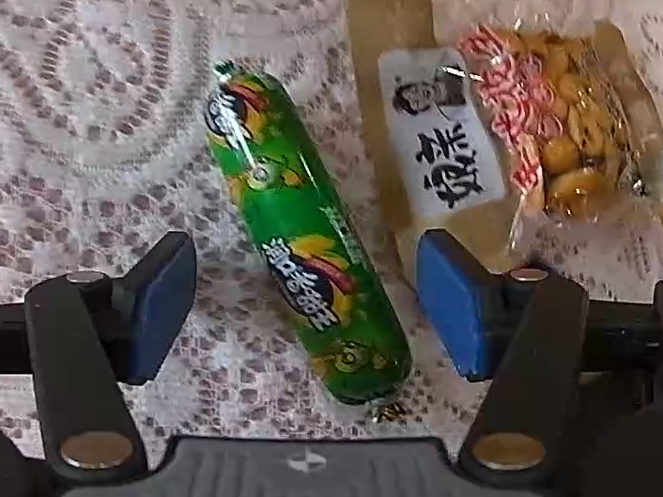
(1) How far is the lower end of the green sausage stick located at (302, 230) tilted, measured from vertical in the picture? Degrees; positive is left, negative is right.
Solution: -25
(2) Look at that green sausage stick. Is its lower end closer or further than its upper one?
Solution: closer
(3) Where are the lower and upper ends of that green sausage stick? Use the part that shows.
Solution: (382, 399) and (224, 59)
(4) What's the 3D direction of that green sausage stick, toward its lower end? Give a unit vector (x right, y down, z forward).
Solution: [0.42, 0.90, -0.11]
